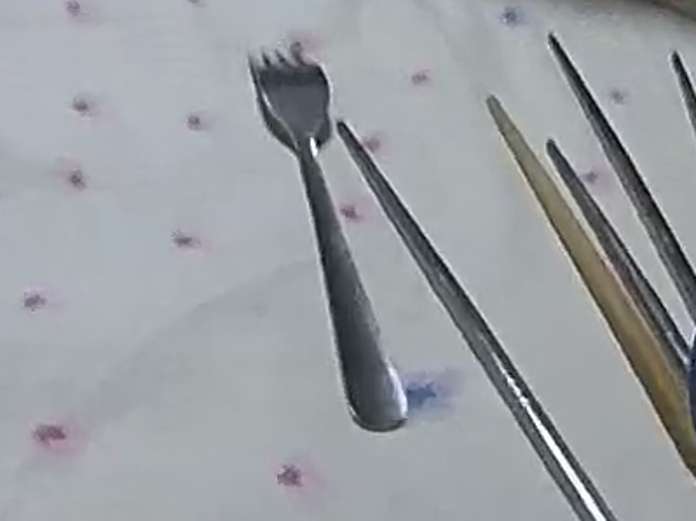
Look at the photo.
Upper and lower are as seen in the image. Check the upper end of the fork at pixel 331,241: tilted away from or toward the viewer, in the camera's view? Away.
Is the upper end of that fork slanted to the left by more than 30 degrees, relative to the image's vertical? No.
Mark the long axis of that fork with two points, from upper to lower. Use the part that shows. 281,49 and 379,433
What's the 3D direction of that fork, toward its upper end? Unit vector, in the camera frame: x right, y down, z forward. [-0.19, -0.71, 0.68]
